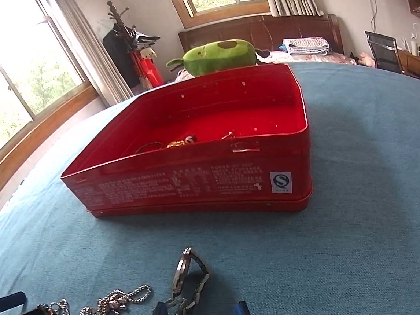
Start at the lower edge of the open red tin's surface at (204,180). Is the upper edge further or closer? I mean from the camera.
Closer.
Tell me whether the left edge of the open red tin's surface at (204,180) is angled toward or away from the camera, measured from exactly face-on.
Away from the camera.
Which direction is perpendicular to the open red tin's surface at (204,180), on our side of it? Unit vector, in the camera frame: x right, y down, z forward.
x=-0.23, y=0.56, z=-0.79
